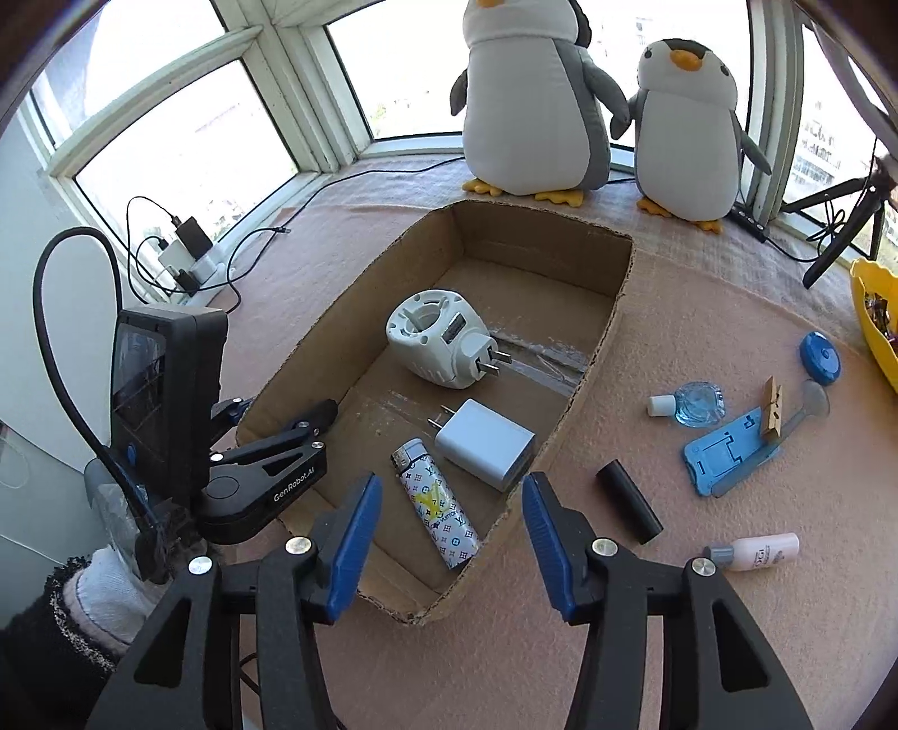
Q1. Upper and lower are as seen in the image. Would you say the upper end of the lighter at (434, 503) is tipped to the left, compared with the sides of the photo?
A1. Yes.

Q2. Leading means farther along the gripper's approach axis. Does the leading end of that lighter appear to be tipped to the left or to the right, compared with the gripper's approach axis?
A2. To the left.

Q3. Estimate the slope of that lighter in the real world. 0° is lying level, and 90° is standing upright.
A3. 1 degree.

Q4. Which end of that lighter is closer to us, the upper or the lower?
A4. The lower end.

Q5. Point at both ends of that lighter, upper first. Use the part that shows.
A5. (403, 443) and (466, 561)

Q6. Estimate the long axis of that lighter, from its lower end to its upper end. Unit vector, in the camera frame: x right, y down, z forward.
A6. (-0.45, -0.65, 0.61)

